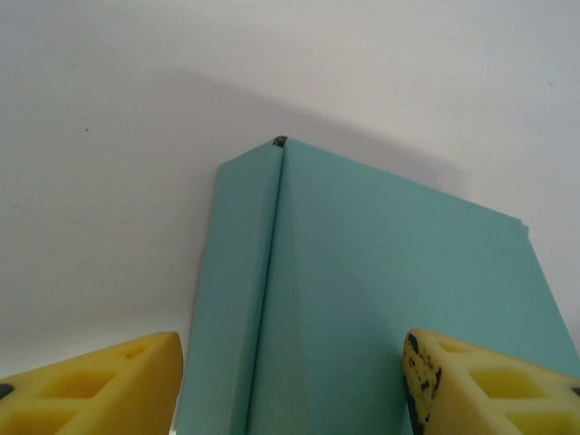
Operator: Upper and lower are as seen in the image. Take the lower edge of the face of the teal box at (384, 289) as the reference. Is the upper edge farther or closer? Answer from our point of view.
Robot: farther
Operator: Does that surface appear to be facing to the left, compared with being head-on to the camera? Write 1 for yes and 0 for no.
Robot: 0
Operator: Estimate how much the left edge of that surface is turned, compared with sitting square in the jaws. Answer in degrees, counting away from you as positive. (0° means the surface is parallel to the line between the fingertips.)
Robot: -32
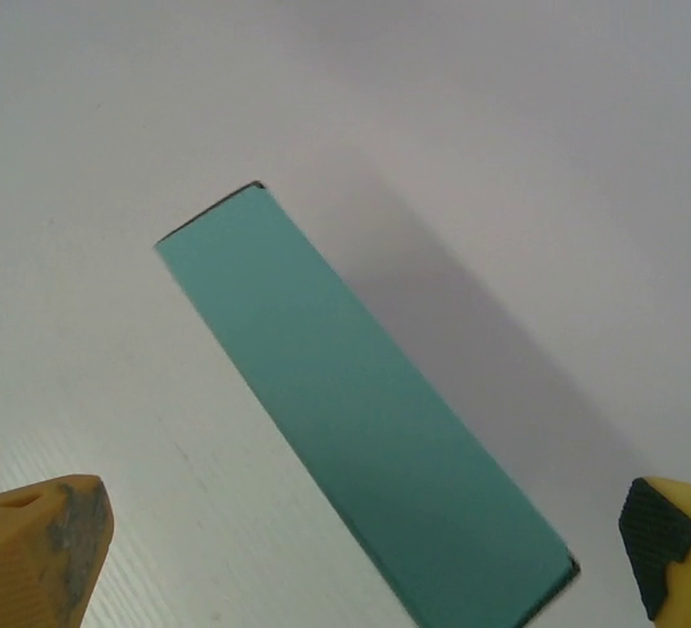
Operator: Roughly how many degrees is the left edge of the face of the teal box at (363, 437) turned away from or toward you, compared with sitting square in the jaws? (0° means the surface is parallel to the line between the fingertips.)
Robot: 0 degrees
